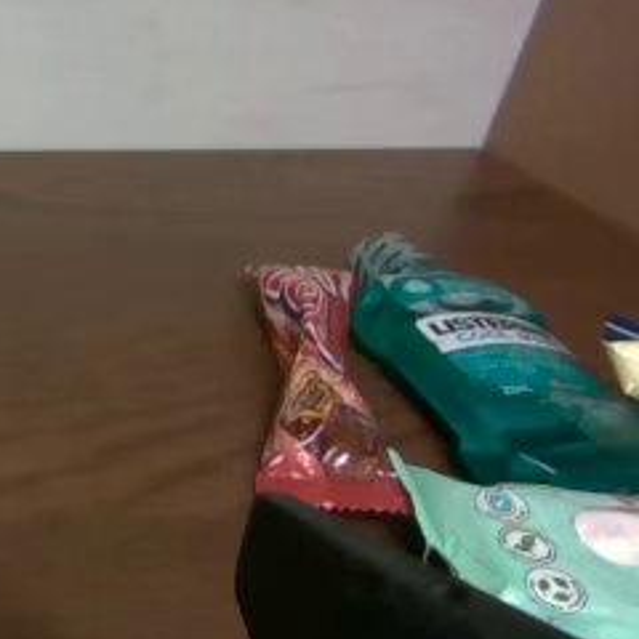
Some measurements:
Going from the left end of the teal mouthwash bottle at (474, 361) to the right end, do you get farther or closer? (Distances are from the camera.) closer
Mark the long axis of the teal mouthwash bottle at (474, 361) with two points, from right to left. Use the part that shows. (617, 498) and (356, 246)
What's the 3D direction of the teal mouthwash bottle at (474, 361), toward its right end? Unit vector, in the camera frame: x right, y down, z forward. x=0.41, y=0.58, z=-0.70
